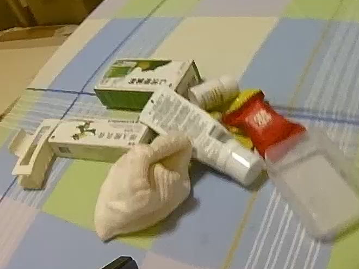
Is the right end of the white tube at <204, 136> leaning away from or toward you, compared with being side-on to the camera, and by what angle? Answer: Toward by 38°
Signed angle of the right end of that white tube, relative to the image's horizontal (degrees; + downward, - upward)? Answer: 38
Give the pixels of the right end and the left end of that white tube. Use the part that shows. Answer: <257, 177> and <152, 95>
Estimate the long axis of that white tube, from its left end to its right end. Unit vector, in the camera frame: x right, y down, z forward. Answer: (0.59, 0.49, -0.64)
